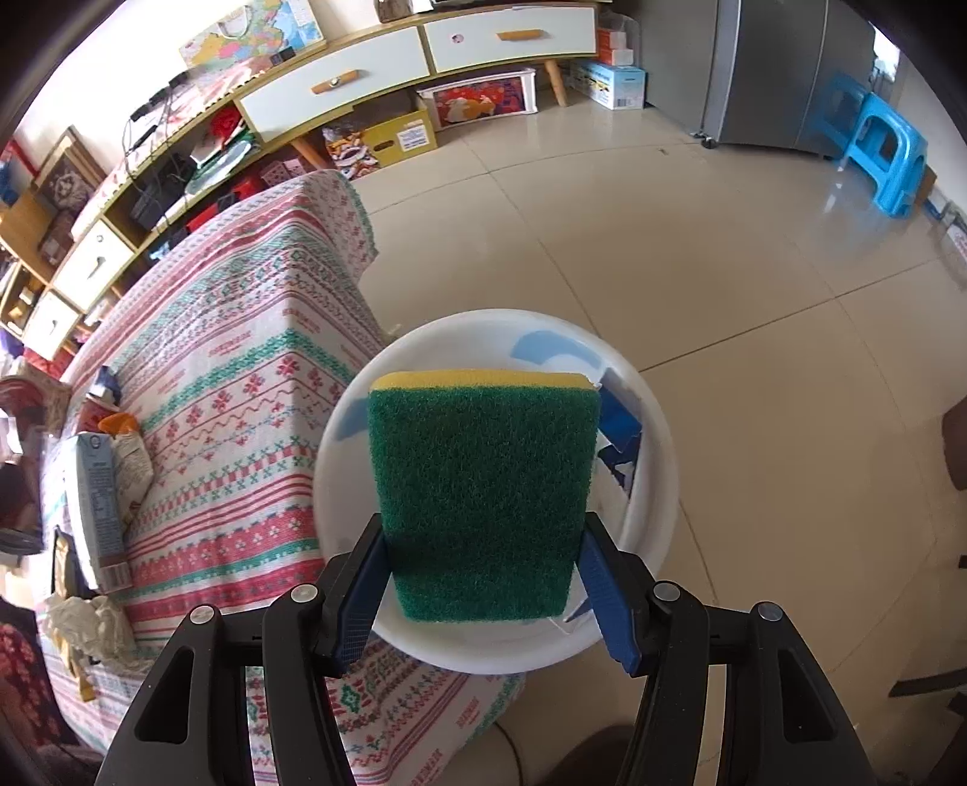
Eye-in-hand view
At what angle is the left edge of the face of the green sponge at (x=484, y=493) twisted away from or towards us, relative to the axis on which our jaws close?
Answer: 2 degrees towards
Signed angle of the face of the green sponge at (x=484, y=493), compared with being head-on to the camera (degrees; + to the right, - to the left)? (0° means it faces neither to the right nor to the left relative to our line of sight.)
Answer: 2
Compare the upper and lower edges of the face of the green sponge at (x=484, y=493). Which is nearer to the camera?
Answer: upper
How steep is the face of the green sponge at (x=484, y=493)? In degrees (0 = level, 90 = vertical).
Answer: 35 degrees
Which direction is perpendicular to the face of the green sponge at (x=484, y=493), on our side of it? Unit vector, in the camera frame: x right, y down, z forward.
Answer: [0.03, 0.15, -0.99]
